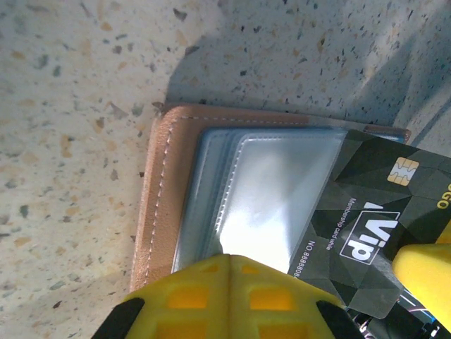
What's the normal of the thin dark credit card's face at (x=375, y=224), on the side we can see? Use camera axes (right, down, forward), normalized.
x=-0.15, y=0.26, z=-0.95

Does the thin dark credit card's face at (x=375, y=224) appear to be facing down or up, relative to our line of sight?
down

